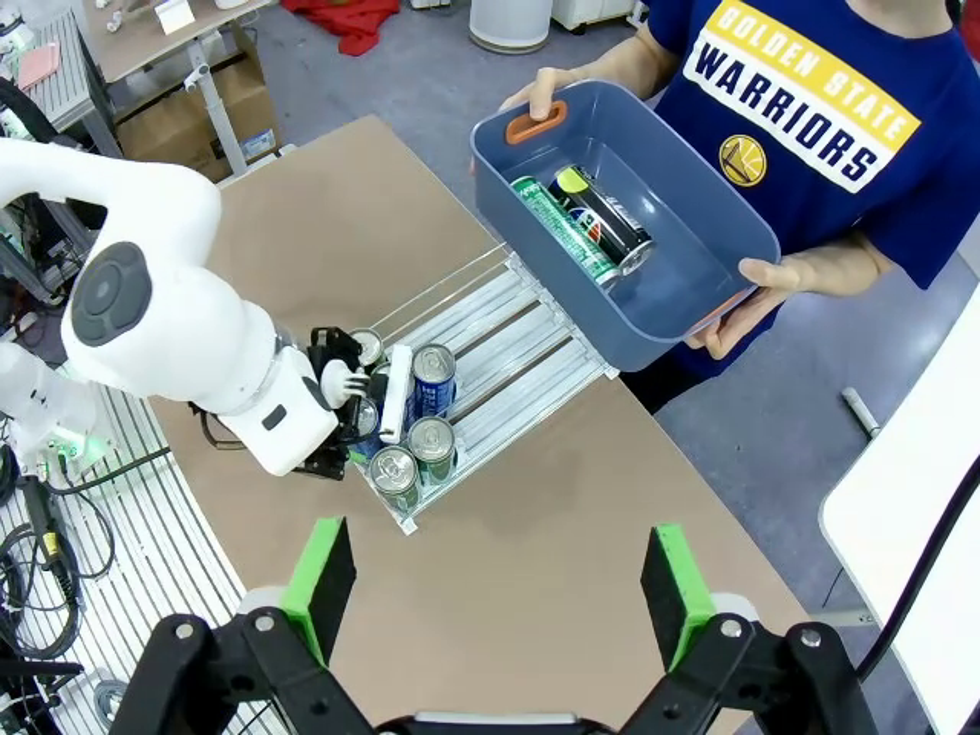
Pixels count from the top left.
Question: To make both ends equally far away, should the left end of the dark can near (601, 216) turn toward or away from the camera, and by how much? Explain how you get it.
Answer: Ends: left (555, 174); right (645, 260)
Axis, right to left (right, down, forward): (-0.66, -0.73, 0.19)
Result: Turn it 14° toward the camera.

